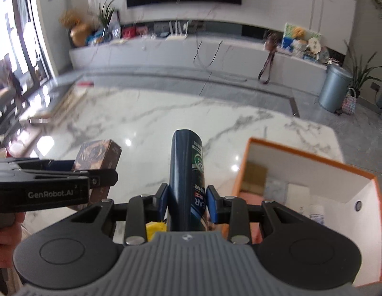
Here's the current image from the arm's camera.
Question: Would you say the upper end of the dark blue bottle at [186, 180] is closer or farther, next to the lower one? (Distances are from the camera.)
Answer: Farther

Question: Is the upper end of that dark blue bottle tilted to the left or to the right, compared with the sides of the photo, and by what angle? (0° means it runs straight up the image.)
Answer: 0 deg

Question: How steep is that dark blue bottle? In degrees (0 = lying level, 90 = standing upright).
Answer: 13 deg

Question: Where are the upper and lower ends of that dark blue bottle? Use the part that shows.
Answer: [186, 129] and [187, 231]

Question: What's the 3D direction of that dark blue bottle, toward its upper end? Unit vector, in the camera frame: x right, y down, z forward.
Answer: [-0.02, -0.86, 0.50]

